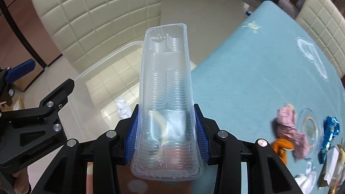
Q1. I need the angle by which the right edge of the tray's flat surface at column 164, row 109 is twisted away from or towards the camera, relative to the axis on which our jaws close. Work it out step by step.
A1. Normal (right, down, forward): (-0.01, -0.42, -0.91)
Line between the fingertips: (1.00, 0.00, 0.04)
Result: 3° towards

